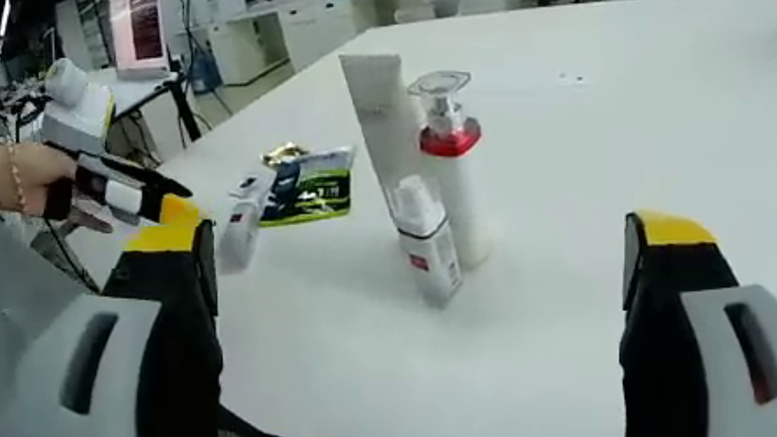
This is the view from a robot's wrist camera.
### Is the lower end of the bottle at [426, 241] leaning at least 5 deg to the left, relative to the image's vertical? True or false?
false

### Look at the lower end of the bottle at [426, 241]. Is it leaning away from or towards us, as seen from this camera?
away

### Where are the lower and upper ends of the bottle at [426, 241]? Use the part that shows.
[448, 304] and [405, 177]

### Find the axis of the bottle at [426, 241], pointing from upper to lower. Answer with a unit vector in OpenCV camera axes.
(0.28, 0.77, 0.58)

